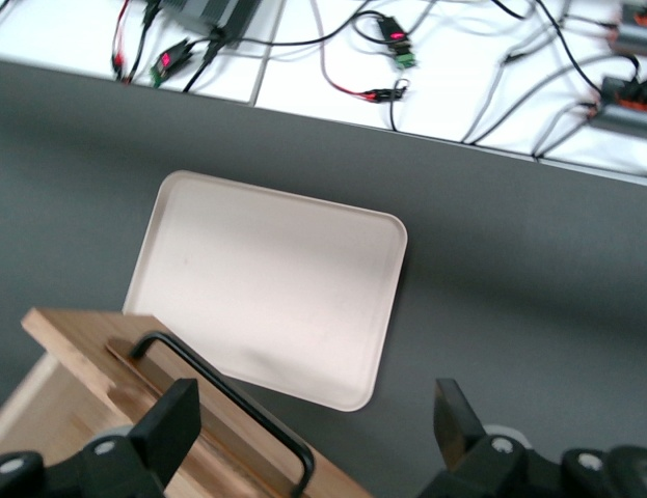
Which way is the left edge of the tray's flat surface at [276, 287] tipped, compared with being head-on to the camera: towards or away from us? Away.
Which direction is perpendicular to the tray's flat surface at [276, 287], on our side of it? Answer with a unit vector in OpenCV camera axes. x=-0.18, y=-0.15, z=-0.97
